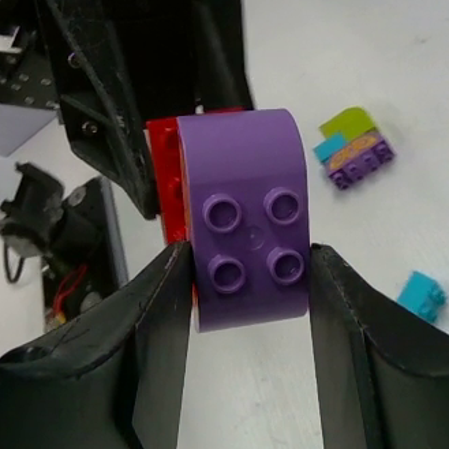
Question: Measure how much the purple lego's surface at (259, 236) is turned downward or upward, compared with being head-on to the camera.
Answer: Downward by 10 degrees

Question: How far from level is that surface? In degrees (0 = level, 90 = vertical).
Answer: 53 degrees

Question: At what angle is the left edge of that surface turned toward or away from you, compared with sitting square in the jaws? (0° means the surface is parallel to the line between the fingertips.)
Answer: Toward me by 10 degrees

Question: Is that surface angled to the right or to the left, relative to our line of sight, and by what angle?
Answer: To the right by 11 degrees

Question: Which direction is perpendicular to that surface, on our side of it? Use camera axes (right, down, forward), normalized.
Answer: x=0.12, y=0.15, z=-0.98

